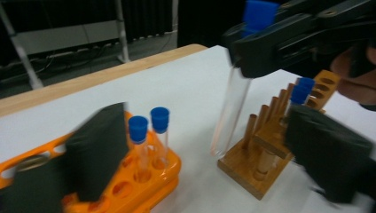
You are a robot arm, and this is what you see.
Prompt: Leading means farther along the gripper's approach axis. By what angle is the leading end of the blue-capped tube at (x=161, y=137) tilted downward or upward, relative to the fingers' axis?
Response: downward by 70°

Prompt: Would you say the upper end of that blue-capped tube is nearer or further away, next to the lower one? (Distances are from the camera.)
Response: nearer

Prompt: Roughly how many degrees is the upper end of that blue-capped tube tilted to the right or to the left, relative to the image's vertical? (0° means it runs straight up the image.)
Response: to the left by 2°

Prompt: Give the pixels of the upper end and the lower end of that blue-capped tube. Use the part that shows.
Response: (x=160, y=106) and (x=162, y=169)

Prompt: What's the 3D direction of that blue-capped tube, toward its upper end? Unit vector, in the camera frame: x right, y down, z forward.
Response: (0.07, -0.79, -0.61)

